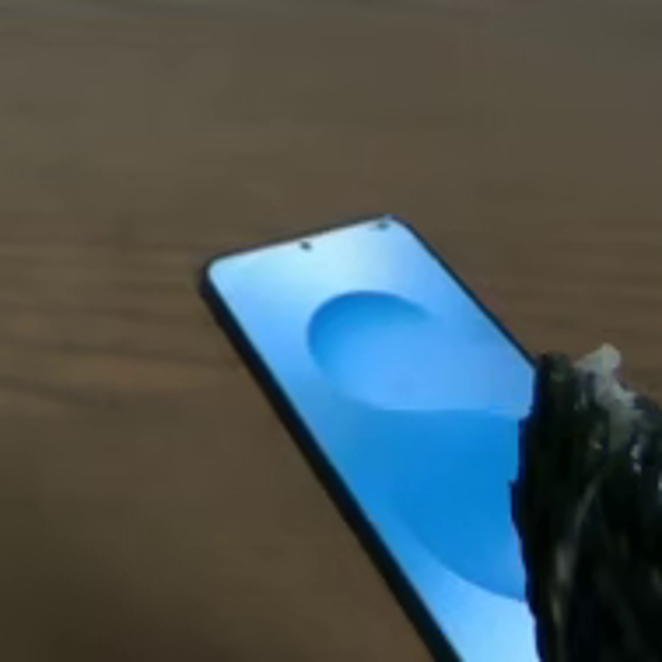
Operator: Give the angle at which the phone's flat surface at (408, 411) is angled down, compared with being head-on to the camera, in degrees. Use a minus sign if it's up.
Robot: -42
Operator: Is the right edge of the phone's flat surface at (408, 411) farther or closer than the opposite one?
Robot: farther
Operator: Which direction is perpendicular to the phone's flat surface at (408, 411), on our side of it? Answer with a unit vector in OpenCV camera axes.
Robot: (0.16, -0.69, -0.70)
